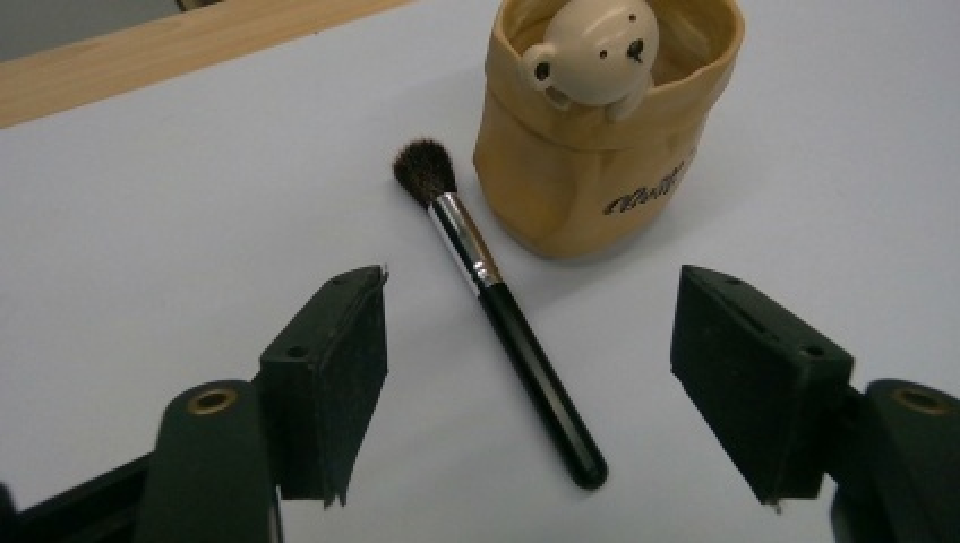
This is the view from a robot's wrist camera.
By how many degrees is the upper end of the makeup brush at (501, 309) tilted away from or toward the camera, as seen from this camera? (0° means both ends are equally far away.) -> away by 24 deg
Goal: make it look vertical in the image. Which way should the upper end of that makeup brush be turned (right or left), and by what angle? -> turn it right by 29 deg
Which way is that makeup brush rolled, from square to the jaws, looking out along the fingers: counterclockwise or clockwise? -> counterclockwise
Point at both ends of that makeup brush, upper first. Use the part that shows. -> (410, 143) and (599, 486)
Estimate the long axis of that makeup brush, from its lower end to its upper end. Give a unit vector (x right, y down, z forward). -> x=-0.43, y=-0.79, z=0.44
